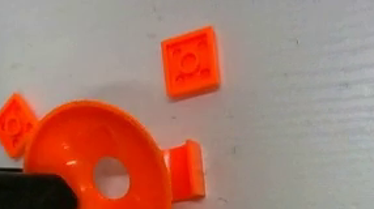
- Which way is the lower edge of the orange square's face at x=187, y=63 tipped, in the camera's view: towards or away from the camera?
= towards the camera
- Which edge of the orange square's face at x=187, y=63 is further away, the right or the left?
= the left edge
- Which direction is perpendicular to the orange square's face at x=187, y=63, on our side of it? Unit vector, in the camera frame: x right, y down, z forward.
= (-0.35, -0.22, -0.91)
